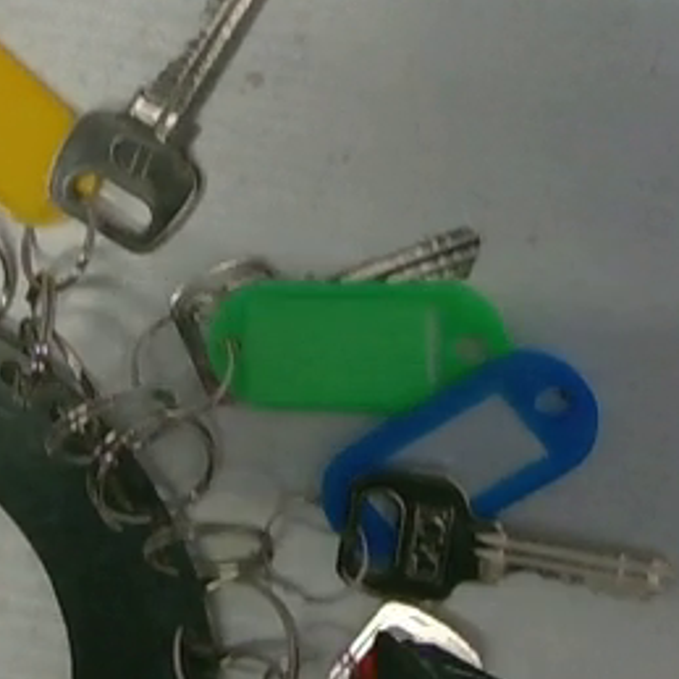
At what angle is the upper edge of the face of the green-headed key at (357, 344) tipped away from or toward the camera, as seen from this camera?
24° toward.

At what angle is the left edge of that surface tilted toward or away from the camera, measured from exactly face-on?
3° away.

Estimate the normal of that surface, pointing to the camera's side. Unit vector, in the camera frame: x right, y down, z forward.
[-0.06, 0.40, -0.92]

